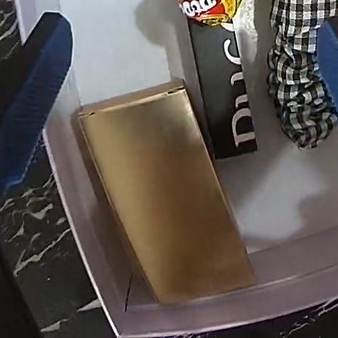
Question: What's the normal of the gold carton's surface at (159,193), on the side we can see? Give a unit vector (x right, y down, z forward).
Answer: [-0.03, 0.34, -0.94]

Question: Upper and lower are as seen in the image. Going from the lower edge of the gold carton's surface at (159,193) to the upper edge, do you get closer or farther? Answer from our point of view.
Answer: closer

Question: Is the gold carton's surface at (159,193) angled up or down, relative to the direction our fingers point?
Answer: up

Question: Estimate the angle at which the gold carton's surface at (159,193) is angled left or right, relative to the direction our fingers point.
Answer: right by 1 degree

